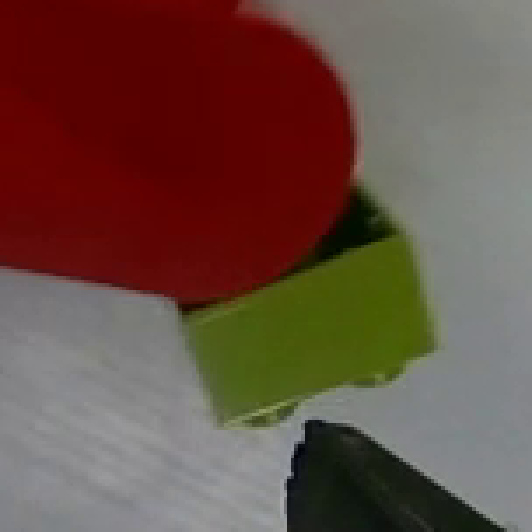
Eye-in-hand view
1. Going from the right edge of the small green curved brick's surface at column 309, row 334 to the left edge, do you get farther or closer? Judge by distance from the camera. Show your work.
Normal (right, down, forward): (0.26, 0.39, -0.88)
Result: closer
